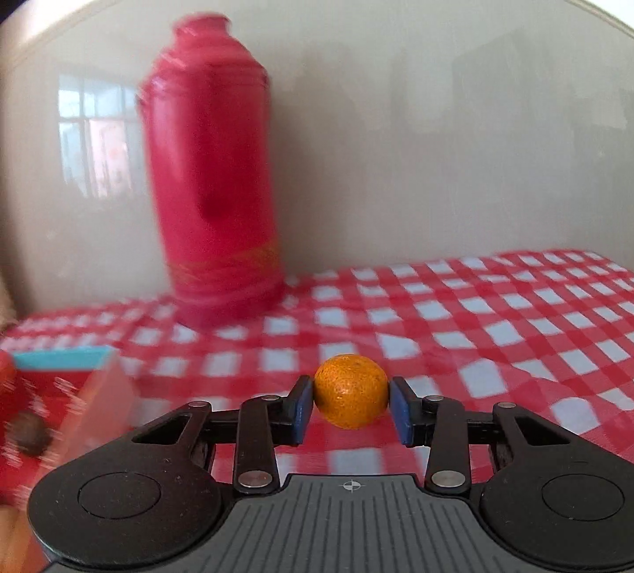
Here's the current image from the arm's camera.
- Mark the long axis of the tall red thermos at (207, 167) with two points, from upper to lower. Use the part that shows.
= (202, 13) and (234, 323)
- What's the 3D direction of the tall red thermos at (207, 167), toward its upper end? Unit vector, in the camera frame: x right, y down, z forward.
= [-0.08, -0.91, -0.42]
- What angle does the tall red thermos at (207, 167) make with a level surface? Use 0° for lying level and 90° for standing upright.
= 89 deg
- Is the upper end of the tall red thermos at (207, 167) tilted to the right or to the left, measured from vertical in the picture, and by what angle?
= 6 deg left
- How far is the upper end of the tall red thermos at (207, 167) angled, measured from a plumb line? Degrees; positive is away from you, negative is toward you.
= 0
